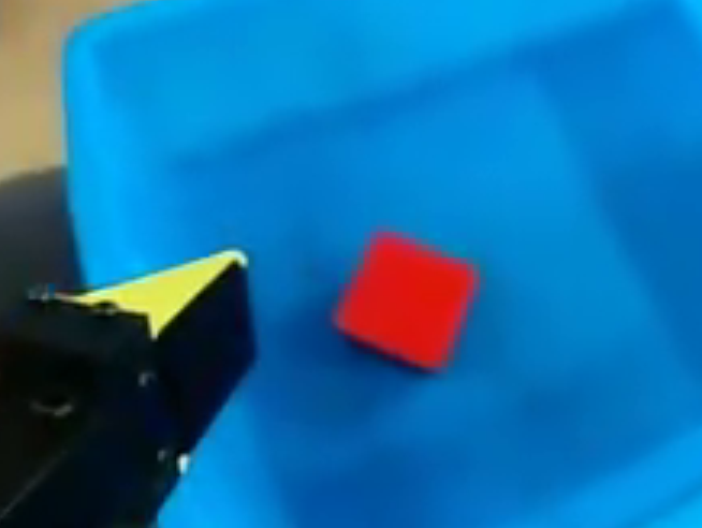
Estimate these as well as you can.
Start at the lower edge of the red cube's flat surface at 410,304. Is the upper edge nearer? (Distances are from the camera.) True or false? false
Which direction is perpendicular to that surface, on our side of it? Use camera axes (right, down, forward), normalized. [-0.08, -0.28, -0.96]
